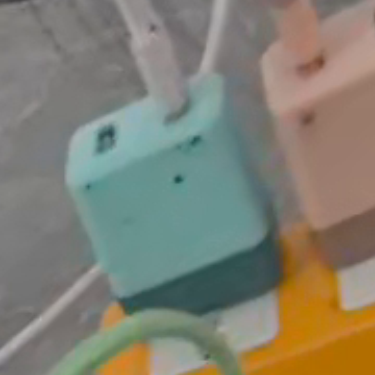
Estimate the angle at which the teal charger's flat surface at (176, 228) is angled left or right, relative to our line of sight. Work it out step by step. Normal (right, down, forward): (-0.05, 0.48, -0.87)
Result: left by 4°
